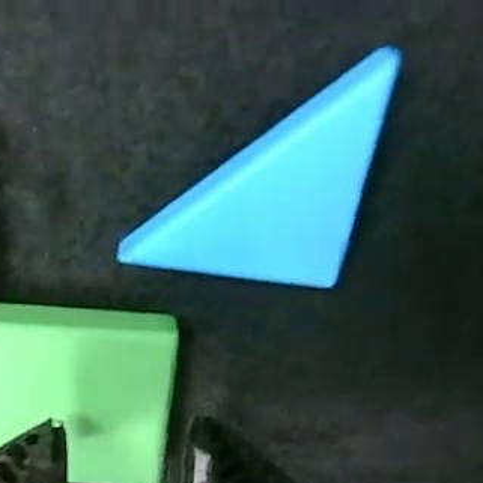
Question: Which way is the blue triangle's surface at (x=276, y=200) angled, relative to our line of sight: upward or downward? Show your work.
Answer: Normal (right, down, forward): (0.05, 0.36, -0.93)
Result: down

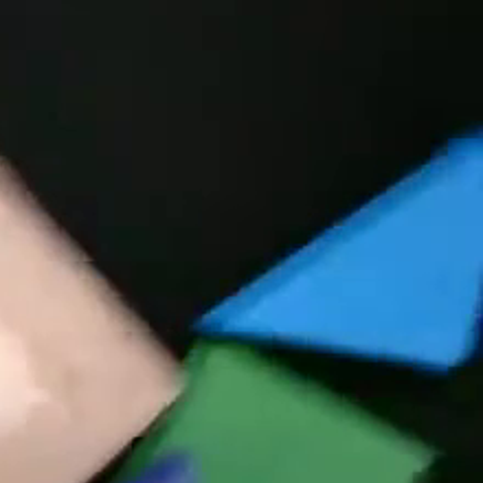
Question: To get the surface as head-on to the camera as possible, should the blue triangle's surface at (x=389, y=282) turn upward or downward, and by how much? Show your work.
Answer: Normal (right, down, forward): (0.43, 0.08, -0.90)
Result: turn it up by 8 degrees

